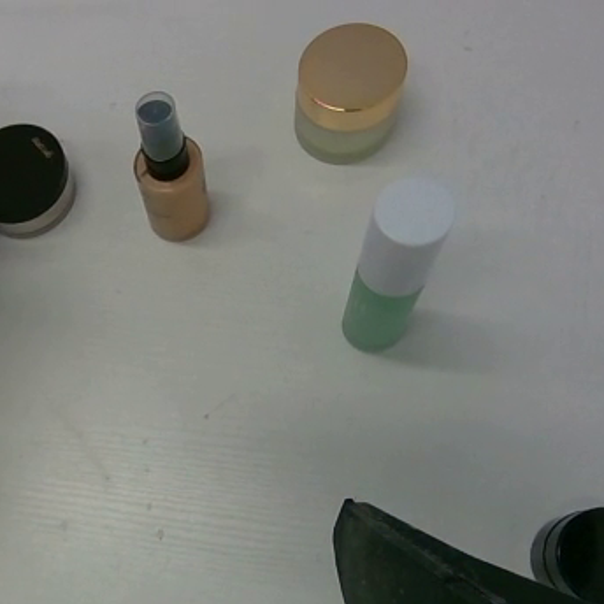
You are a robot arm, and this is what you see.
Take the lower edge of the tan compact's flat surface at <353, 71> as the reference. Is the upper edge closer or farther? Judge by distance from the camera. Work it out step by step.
Normal (right, down, forward): x=0.00, y=-0.34, z=-0.94
Result: farther
